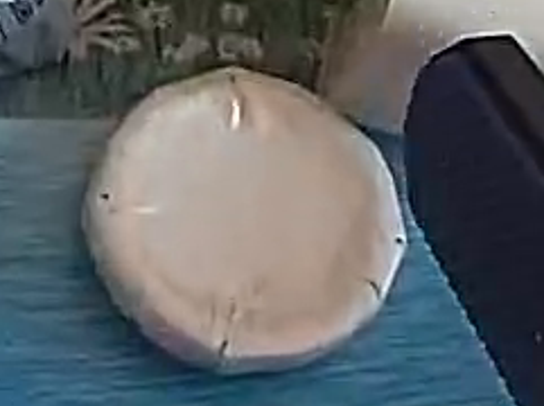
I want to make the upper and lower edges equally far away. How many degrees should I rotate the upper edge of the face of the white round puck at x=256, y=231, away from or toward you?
Turn it toward me by 23 deg.

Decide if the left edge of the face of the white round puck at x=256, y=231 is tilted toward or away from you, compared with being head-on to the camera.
Toward.

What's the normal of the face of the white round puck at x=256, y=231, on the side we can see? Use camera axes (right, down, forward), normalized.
x=0.32, y=-0.39, z=-0.86

